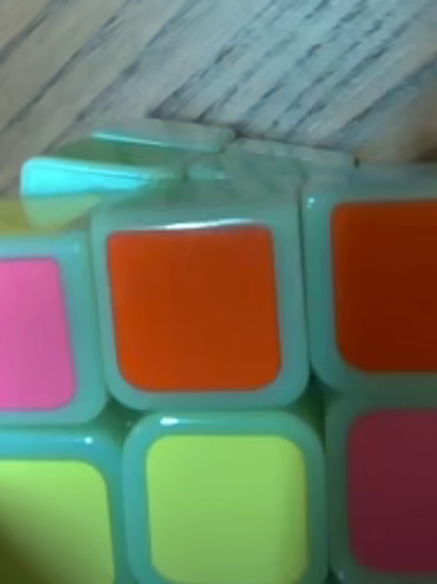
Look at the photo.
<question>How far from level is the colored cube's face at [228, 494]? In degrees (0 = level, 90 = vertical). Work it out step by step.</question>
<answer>Normal (right, down, forward): [-0.15, 0.30, -0.94]
Up: [-0.24, 0.25, -0.94]
Result: 6 degrees.</answer>
